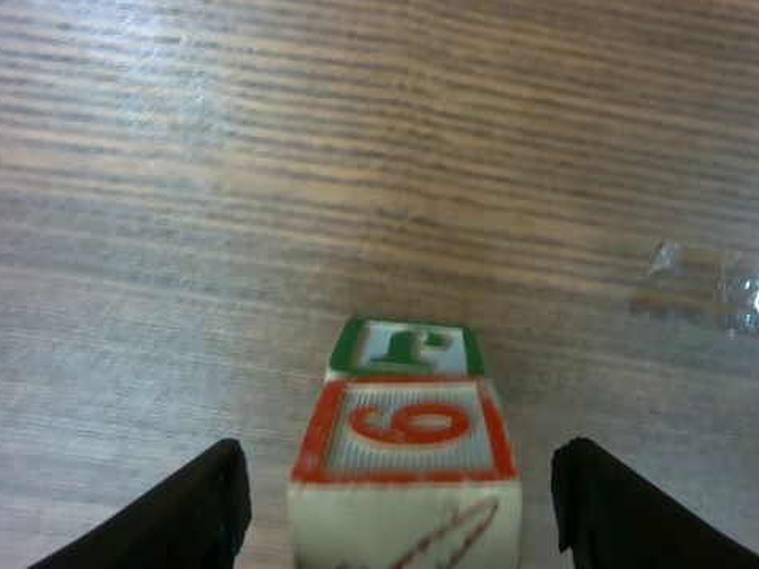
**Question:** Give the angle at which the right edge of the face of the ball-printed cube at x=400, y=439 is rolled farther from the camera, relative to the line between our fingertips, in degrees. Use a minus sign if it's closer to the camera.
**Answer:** 0

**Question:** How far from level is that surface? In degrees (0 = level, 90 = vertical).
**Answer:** 87°

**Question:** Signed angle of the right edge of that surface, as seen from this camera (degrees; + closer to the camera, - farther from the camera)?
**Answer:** 1

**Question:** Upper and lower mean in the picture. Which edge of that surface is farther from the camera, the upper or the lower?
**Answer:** Upper

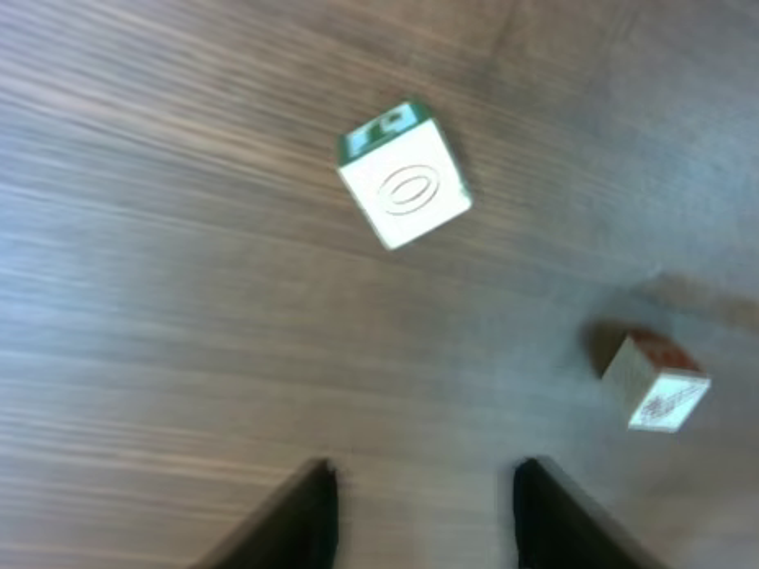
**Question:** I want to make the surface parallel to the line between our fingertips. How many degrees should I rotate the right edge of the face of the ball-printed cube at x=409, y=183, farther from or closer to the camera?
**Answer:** Turn it closer to the camera by 11°

